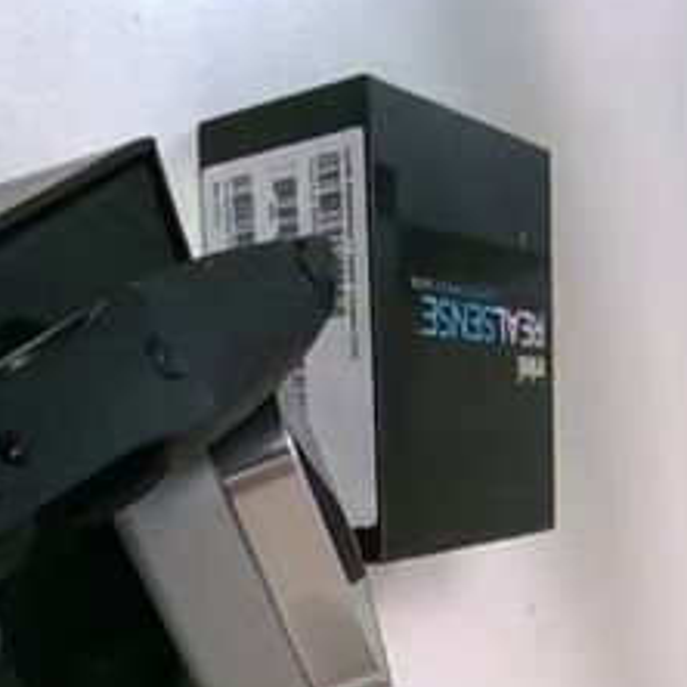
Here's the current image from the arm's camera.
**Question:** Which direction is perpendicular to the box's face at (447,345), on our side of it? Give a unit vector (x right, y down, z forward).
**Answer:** (0.86, -0.07, -0.50)

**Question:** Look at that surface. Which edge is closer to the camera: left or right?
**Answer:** The left edge

